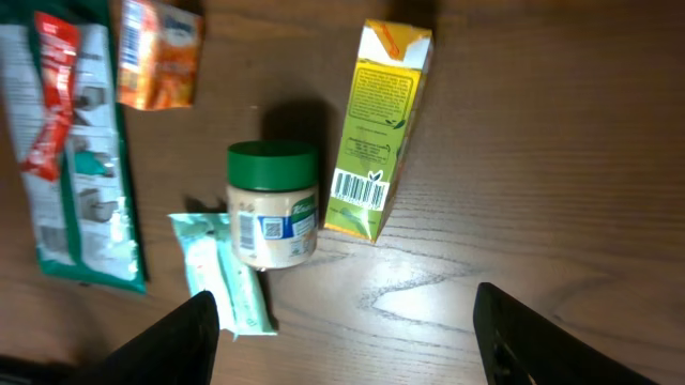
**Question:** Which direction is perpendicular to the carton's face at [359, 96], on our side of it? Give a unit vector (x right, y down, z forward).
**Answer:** (-0.29, 0.23, -0.93)

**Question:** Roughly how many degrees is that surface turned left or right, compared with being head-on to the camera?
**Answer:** 14 deg left.

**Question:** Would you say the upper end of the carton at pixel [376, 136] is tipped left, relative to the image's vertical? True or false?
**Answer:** False.

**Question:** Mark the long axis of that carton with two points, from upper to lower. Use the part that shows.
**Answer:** [396, 23] and [356, 238]

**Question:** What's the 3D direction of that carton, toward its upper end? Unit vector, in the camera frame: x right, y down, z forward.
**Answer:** (0.16, -0.94, -0.29)

